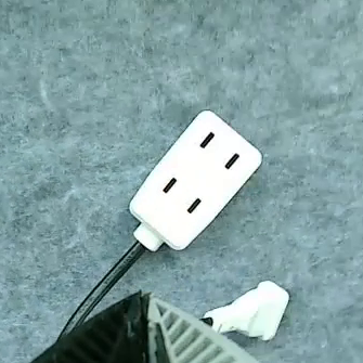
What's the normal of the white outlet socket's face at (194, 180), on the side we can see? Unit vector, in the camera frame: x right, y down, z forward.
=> [0.01, 0.05, -1.00]
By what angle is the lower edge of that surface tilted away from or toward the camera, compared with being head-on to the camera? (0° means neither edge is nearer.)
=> away by 3 degrees
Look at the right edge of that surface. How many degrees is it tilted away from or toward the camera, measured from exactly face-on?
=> away by 2 degrees
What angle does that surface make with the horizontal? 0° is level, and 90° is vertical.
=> 5 degrees
